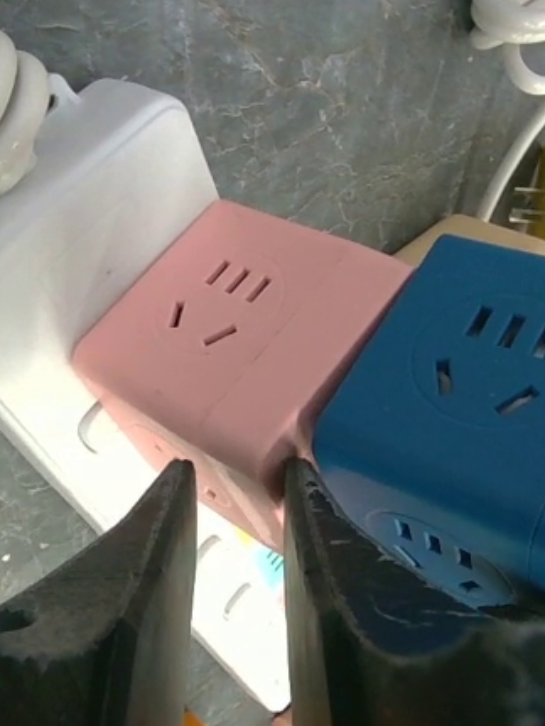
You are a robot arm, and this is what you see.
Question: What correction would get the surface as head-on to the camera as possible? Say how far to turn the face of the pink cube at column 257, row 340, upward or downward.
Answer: turn it downward by 37 deg

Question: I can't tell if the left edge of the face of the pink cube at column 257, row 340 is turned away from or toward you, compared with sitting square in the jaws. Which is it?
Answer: away from me

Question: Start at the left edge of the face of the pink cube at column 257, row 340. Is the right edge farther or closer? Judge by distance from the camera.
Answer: closer

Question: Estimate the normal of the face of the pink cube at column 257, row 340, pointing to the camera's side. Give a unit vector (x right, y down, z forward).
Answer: x=-0.23, y=-0.56, z=-0.80

